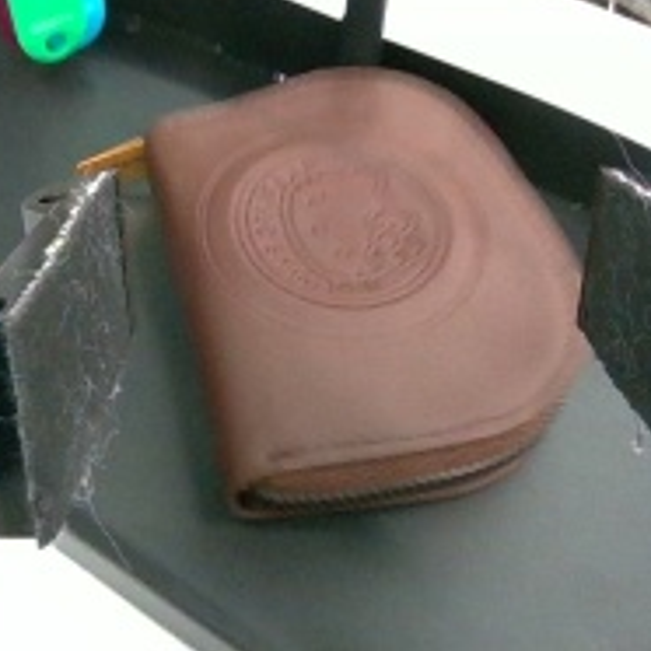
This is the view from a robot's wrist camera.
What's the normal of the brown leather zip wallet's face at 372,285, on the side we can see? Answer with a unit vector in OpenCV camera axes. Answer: x=0.02, y=-0.54, z=-0.84
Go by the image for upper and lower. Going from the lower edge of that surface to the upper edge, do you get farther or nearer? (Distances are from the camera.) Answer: farther
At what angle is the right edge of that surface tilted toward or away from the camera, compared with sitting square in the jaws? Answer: toward by 1 deg
